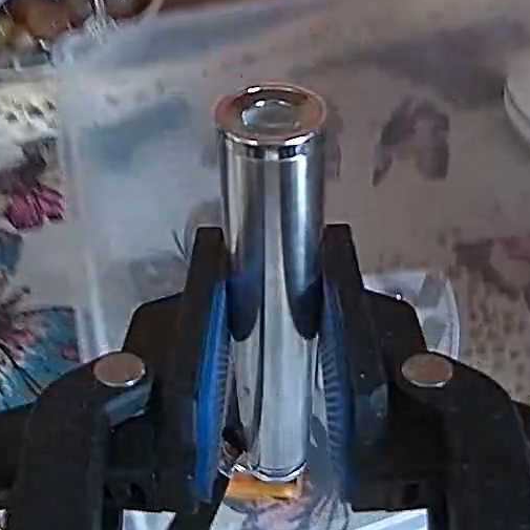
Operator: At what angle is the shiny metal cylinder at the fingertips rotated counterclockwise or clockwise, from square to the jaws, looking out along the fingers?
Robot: 0 deg
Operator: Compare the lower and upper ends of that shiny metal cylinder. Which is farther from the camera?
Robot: the lower end
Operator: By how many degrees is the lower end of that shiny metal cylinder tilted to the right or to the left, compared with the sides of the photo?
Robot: 0 deg
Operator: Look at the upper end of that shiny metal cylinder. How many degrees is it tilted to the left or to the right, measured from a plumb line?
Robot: 1 deg to the right
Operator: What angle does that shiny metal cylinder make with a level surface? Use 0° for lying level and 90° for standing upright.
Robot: 68 deg
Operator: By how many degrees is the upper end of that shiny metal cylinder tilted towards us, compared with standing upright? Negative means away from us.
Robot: -22
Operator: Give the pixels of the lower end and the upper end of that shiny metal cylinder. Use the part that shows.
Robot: [272, 481] and [274, 84]
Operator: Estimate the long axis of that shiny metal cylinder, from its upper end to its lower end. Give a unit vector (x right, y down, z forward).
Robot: [0.00, 0.79, 0.61]
